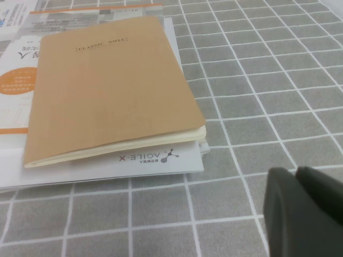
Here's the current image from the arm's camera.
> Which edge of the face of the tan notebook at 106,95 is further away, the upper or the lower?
The upper edge.
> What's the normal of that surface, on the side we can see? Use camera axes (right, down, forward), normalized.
x=-0.09, y=-0.72, z=-0.69
